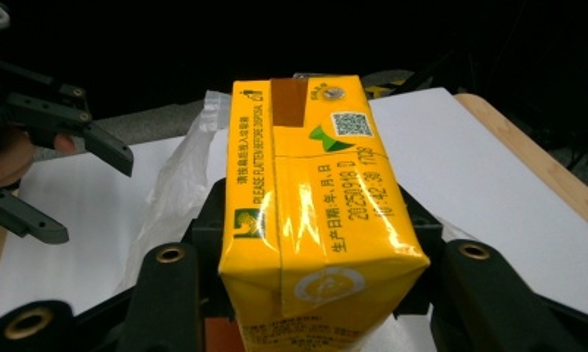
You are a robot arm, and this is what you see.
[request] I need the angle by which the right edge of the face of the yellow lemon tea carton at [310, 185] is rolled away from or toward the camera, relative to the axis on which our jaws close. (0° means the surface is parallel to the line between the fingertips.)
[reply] 4° toward
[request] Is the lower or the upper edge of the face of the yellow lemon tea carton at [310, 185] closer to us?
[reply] Lower
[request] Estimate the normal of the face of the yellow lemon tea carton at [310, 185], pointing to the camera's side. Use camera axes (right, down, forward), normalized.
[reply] [-0.02, -0.62, -0.78]
